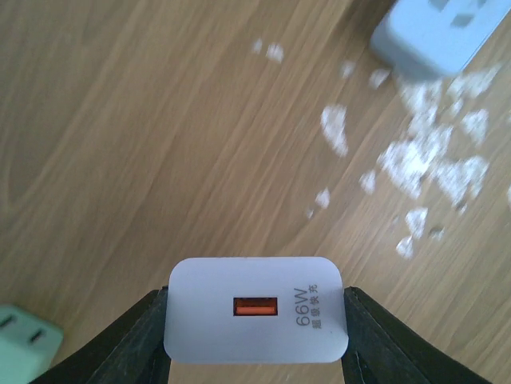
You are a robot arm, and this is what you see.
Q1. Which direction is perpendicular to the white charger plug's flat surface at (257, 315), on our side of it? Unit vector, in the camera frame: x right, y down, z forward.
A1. (0.00, -0.41, -0.91)

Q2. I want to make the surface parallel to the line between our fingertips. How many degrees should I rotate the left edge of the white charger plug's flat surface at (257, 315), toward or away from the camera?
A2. 0°

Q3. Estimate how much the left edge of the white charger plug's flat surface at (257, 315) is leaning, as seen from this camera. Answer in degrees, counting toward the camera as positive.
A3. 0

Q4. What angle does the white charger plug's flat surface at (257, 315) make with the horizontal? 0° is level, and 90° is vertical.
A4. 32°

